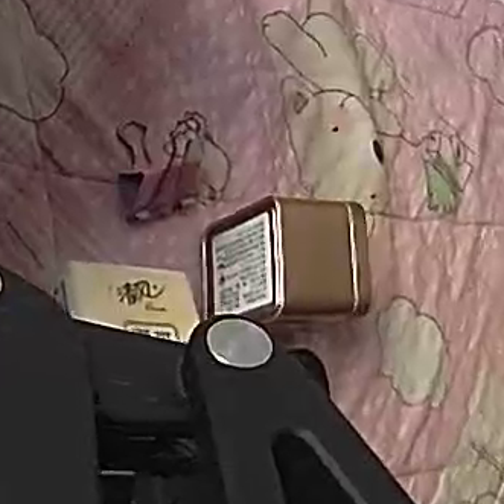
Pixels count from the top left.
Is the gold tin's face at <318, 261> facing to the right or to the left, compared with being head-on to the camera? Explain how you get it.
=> Normal (right, down, forward): x=0.65, y=-0.23, z=-0.73
Result: Right
